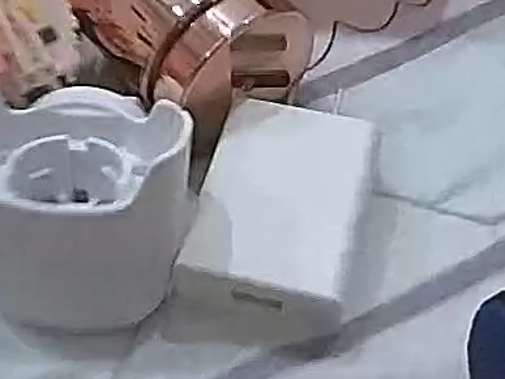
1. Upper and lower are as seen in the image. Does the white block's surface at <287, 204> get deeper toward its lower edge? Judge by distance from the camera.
No.
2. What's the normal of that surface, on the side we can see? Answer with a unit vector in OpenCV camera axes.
x=0.01, y=-0.50, z=-0.87
